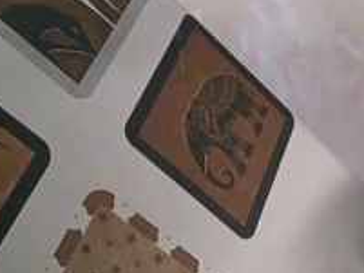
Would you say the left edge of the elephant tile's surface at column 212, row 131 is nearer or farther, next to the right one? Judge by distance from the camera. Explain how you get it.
Normal (right, down, forward): [0.60, -0.30, -0.74]
Result: Nearer.

